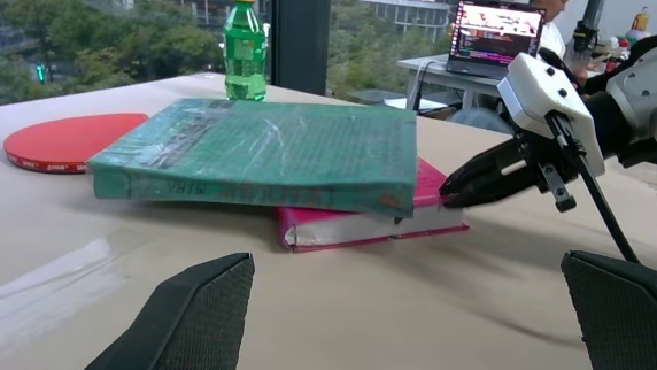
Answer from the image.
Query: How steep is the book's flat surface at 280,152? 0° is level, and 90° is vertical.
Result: 7 degrees
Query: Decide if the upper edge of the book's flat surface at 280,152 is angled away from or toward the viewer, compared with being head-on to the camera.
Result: away from the viewer
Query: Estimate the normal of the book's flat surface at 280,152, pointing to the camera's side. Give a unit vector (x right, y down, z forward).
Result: (-0.02, -0.89, -0.46)
